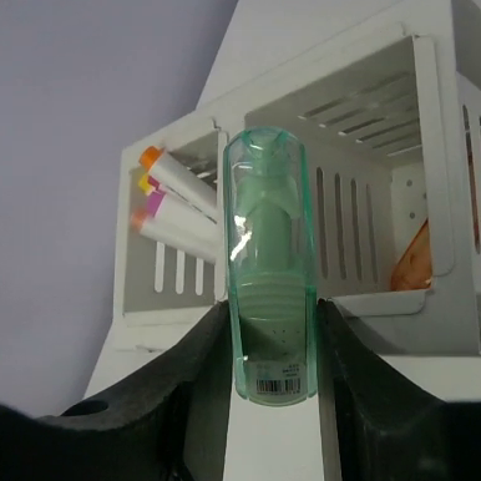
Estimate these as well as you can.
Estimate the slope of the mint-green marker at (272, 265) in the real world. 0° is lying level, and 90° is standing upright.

17°

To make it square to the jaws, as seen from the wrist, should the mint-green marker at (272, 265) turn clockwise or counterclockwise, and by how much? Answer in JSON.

{"turn": "CW", "degrees": 7}

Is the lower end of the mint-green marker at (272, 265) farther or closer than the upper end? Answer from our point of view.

Farther

